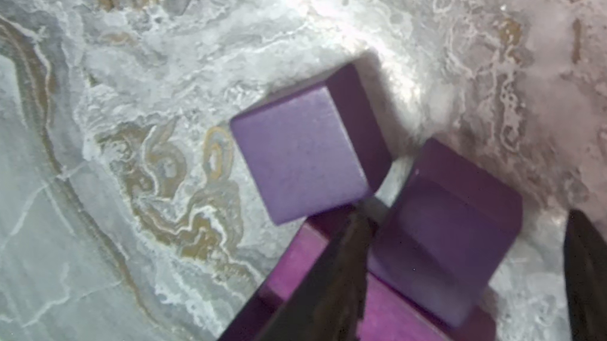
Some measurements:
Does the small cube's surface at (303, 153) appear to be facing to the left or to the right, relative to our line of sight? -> to the left
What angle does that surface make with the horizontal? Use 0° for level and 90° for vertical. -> 1 degree
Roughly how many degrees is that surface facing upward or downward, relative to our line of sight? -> 30 degrees downward
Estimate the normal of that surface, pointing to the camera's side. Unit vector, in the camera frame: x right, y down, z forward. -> (-0.47, 0.47, -0.74)
